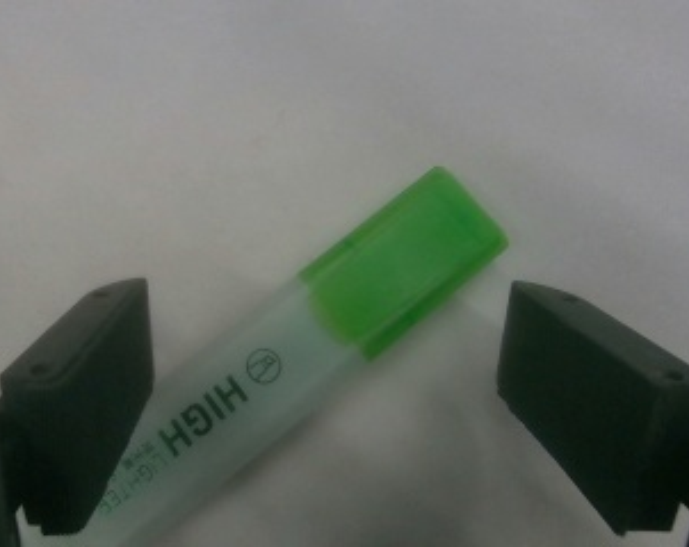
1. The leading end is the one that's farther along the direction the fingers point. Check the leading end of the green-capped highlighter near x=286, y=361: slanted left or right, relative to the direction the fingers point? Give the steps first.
Ends: right x=473, y=200; left x=79, y=538
Axis, left to right (right, down, forward): (0.75, -0.64, 0.17)
Fingers: (-0.13, -0.31, 0.94)
Result: right
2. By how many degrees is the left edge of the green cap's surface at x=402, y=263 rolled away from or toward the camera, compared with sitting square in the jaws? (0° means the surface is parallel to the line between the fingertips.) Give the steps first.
Normal (right, down, forward): (0.10, -0.17, -0.98)
Line between the fingertips: (0.99, 0.01, 0.13)
Result: 2° away from the camera
